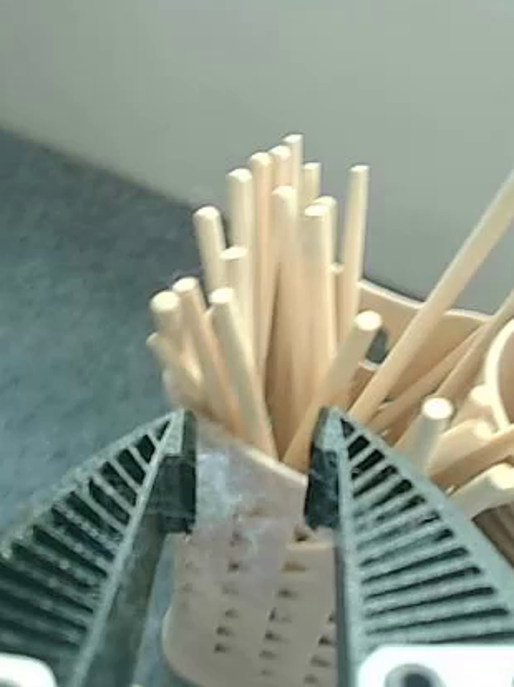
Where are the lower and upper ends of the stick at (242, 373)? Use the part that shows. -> (266, 459) and (218, 289)
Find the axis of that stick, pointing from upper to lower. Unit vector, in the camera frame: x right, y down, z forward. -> [0.19, 0.73, 0.65]
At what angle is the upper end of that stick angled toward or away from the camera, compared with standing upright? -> 1 deg away
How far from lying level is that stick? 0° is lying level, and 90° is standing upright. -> 72 deg
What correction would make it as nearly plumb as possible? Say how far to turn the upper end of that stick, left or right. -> Turn it 18 deg right
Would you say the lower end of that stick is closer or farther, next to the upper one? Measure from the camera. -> Farther
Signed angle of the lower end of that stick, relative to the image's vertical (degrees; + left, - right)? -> -16
